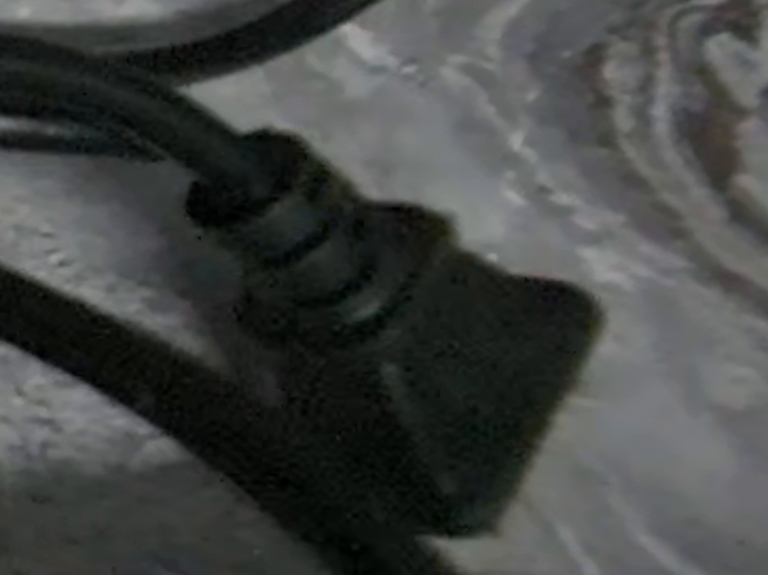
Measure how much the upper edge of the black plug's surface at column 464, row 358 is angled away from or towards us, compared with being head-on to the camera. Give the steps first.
Normal (right, down, forward): (0.73, 0.00, -0.68)
Result: 3° towards us.

